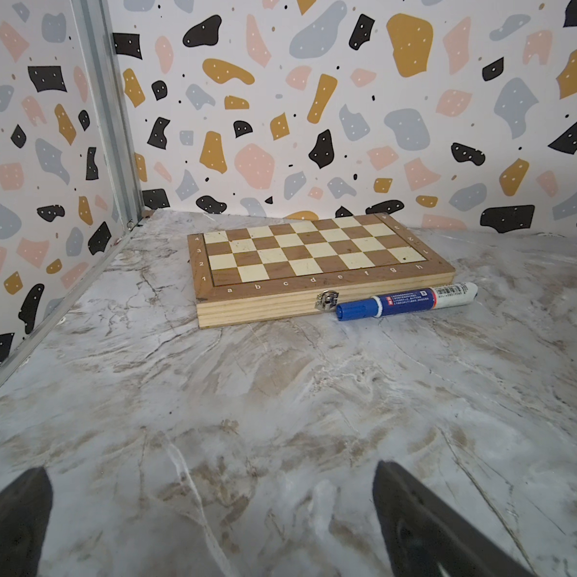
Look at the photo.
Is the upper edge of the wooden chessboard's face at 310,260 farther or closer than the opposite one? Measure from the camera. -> Farther.
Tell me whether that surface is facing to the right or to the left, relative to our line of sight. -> To the right.
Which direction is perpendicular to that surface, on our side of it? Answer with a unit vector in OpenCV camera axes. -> x=0.09, y=-0.80, z=-0.59
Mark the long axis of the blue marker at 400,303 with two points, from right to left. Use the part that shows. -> 478,291 and 336,313
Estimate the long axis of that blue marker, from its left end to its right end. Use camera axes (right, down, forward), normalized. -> x=0.95, y=-0.14, z=0.27
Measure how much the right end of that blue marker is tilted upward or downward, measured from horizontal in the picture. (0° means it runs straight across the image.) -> 9° upward.
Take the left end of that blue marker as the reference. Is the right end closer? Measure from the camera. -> No.
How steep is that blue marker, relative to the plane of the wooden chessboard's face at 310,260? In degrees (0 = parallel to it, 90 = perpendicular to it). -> 2°.
